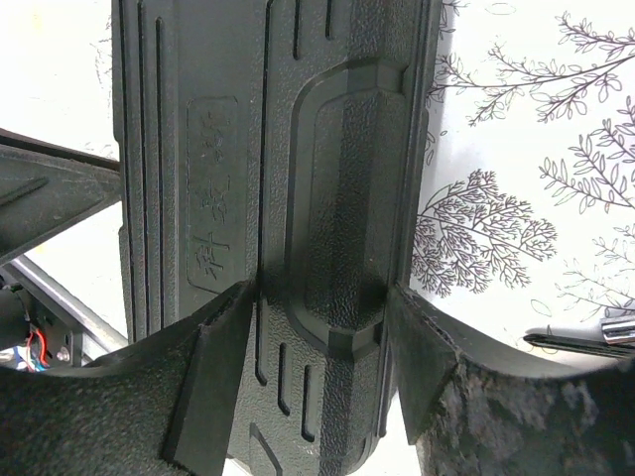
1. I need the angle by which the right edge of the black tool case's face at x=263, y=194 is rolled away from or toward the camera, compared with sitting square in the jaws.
30 degrees toward
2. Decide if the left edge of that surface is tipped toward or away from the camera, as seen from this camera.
away
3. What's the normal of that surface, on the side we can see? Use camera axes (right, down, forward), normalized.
(-0.52, 0.14, -0.84)
